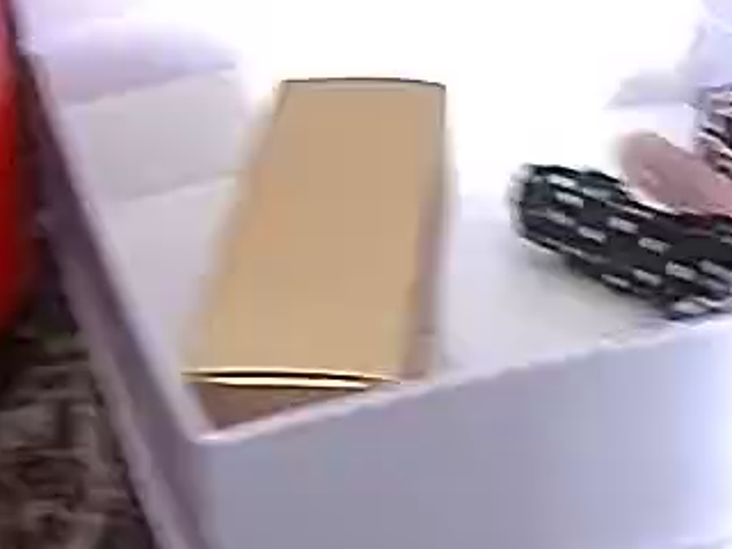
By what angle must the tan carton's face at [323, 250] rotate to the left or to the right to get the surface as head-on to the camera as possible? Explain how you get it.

Normal (right, down, forward): [0.00, -0.74, -0.68]
Result: Turn it 2 deg right.

